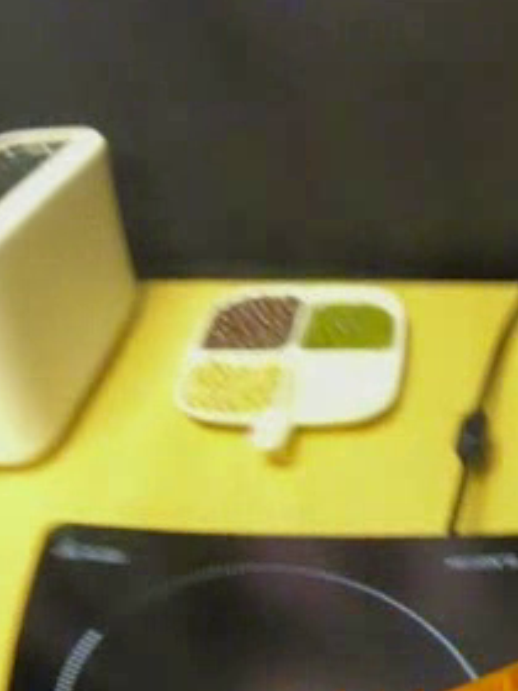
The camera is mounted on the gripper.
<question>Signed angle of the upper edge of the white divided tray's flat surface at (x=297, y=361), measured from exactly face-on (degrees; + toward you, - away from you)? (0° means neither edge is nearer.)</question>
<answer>-51</answer>
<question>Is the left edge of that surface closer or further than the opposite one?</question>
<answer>Further.</answer>
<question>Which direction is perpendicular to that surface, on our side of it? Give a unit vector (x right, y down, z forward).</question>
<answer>[-0.16, -0.78, -0.61]</answer>
